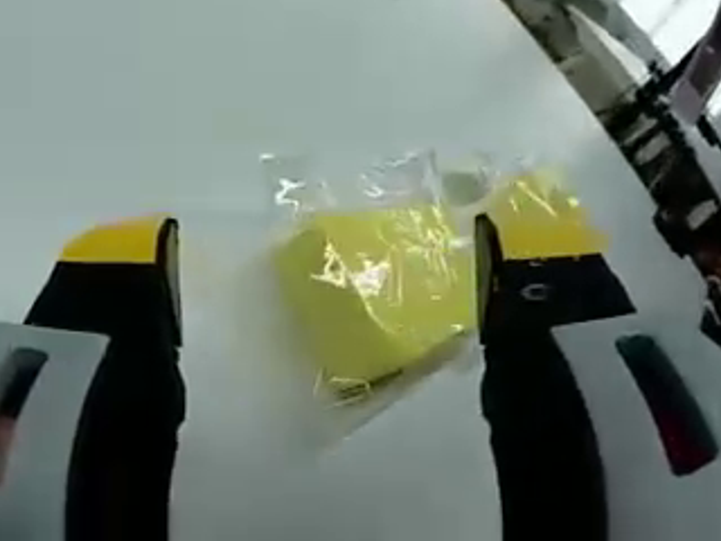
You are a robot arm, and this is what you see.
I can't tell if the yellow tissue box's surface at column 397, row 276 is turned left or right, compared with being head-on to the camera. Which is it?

right

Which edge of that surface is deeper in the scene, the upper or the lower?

the upper edge

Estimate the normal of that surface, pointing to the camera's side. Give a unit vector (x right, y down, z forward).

[0.59, -0.41, -0.70]

